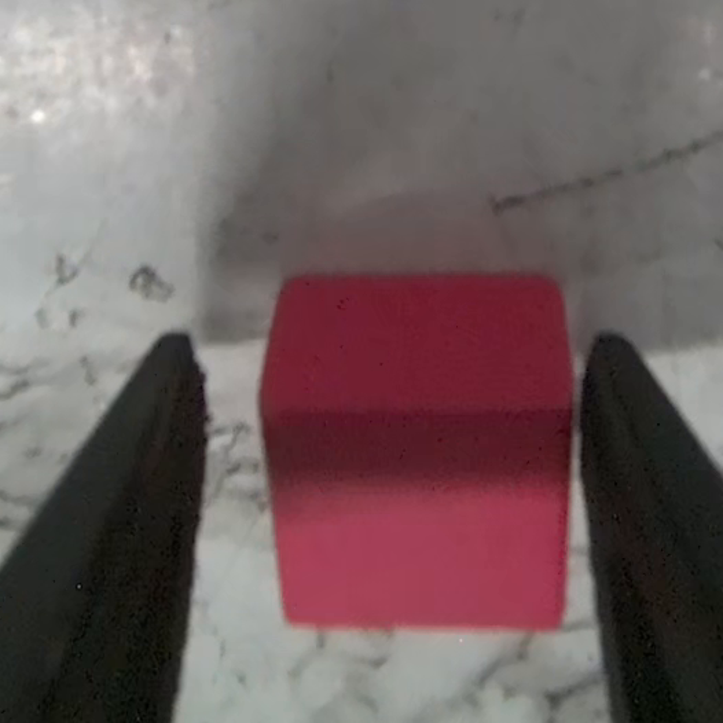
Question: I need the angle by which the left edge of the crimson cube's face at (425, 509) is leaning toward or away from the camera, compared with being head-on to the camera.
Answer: away by 1 deg

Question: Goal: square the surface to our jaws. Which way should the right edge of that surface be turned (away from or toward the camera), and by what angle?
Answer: turn it away from the camera by 2 deg

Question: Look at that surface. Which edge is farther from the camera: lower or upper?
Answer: lower

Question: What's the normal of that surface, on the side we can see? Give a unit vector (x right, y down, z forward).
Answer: (-0.06, 0.69, -0.72)

